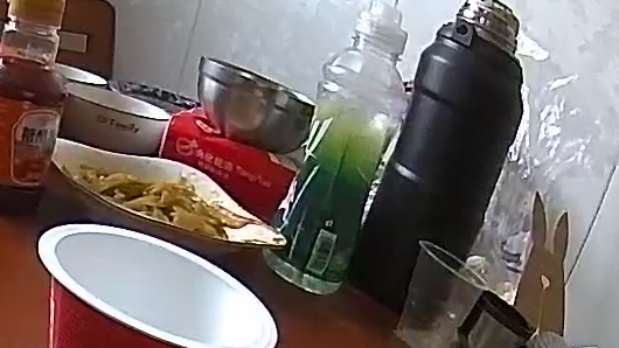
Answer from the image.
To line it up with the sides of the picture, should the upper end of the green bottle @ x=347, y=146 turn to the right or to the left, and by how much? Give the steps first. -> Ends: upper x=386, y=5; lower x=296, y=286
Result: Turn it 18° to the left
